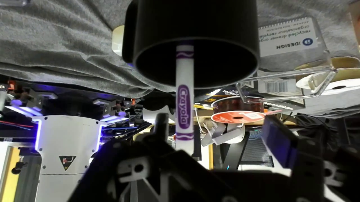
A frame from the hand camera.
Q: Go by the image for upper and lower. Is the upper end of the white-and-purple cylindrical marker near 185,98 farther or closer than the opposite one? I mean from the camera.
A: farther
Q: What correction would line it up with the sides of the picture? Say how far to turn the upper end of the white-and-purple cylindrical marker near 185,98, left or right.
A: 0°
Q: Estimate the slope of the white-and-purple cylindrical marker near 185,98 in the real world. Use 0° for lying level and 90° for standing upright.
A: 80°
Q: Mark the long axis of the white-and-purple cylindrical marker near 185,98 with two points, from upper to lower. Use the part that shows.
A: 184,42 and 185,154
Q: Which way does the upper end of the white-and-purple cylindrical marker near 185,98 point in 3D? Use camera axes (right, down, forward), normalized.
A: (-0.01, -0.99, 0.14)
